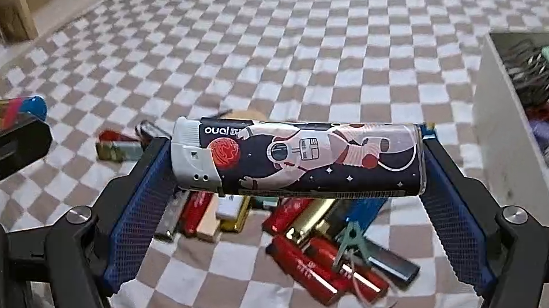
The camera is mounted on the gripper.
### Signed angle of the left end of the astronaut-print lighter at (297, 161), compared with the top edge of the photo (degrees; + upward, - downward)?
2

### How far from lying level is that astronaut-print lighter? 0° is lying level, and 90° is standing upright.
7 degrees.

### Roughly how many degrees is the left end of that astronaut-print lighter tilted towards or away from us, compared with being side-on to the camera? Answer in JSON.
{"direction": "away", "degrees": 1}

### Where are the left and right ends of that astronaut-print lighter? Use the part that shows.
(170, 151) and (425, 161)

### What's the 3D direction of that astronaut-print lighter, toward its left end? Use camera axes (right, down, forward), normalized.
[-1.00, -0.05, 0.08]

